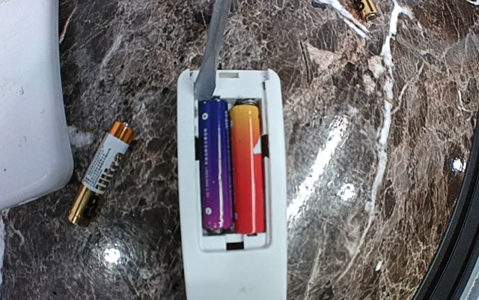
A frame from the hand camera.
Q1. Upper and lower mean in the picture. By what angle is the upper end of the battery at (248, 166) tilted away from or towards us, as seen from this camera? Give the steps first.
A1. Ends: upper (244, 100); lower (250, 233)
Axis, lower to upper (right, down, forward): [-0.05, -0.99, 0.11]
Result: 2 degrees away

